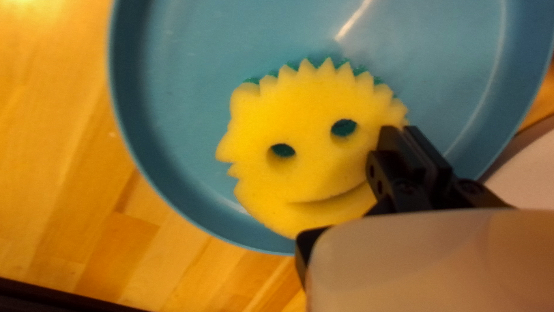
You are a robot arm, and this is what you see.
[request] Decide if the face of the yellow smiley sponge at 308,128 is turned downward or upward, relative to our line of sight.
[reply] Downward.
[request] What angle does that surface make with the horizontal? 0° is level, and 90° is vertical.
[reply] 10°.
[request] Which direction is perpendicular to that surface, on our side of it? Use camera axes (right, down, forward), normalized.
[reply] x=0.00, y=0.40, z=-0.91
